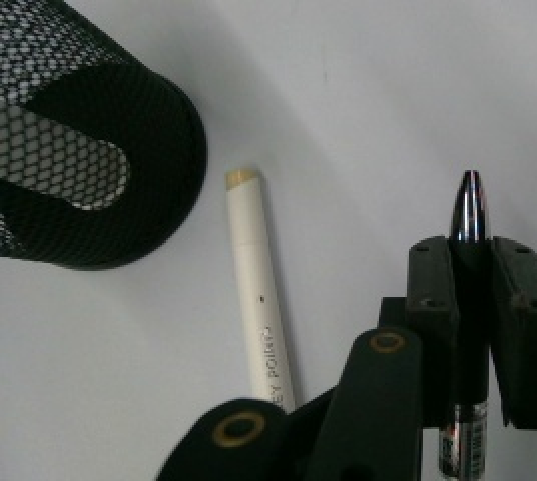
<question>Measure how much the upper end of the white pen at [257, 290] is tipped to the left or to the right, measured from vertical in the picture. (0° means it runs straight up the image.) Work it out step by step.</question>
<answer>Ends: upper [239, 169]; lower [276, 415]
Result: To the left by 8 degrees</answer>
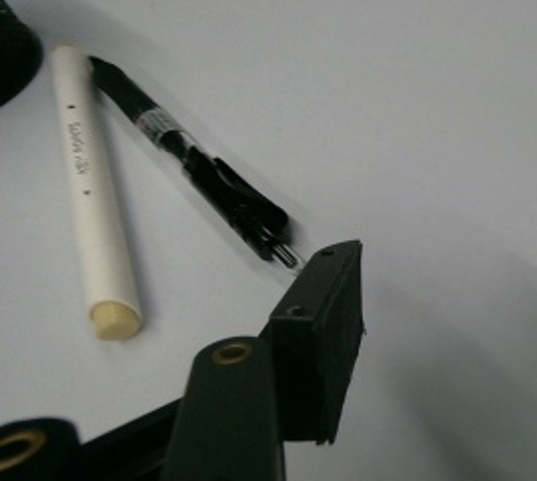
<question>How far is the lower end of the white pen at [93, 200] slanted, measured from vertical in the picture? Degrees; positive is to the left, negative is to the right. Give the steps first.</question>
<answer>Ends: lower [120, 340]; upper [62, 46]
Result: -11</answer>
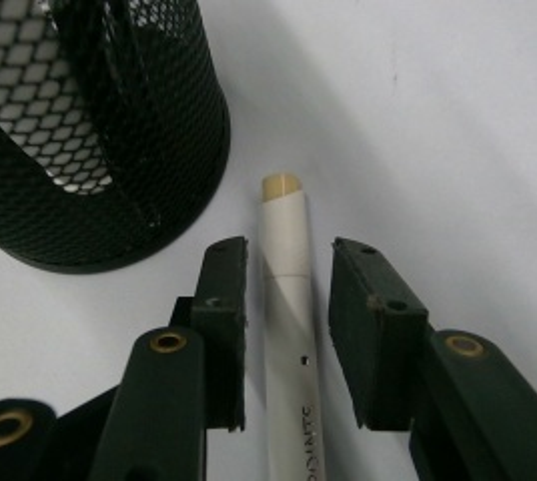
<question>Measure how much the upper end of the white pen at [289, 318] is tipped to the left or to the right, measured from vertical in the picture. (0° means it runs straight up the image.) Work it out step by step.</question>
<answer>Ends: upper [283, 173]; lower [295, 480]
Result: To the left by 2 degrees</answer>
